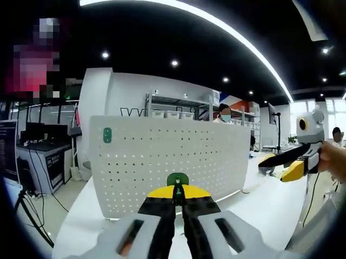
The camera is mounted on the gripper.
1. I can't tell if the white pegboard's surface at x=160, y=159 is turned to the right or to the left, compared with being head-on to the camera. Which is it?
Right
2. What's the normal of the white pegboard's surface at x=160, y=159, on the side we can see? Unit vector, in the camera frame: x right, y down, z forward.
(0.35, 0.00, -0.94)
